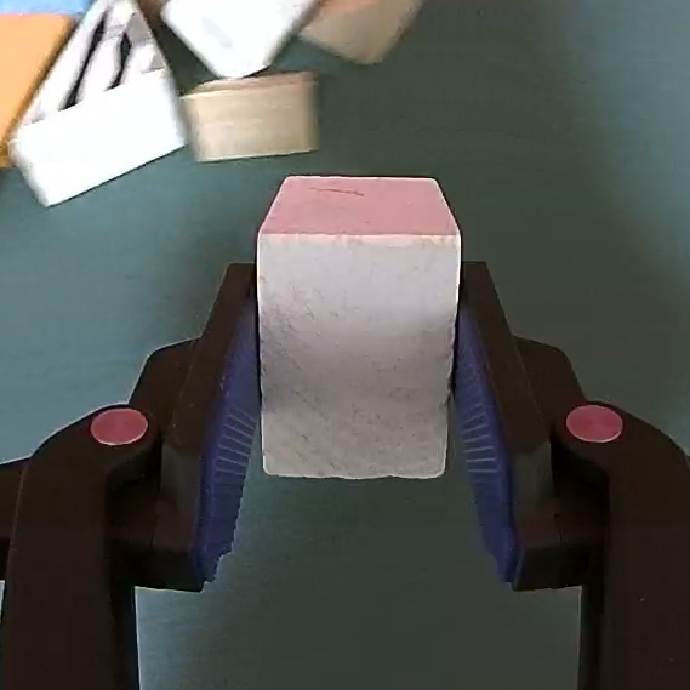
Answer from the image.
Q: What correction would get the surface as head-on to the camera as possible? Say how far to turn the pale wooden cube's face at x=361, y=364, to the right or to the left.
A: Turn it to the right by 5 degrees
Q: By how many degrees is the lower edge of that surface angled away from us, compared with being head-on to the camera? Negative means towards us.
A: 30
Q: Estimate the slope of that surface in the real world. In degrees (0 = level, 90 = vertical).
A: 49 degrees
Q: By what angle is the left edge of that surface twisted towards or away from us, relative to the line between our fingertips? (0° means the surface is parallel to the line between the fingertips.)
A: Away from us by 5 degrees
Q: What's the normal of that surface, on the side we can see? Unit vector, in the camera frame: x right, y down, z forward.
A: (-0.09, 0.48, -0.87)
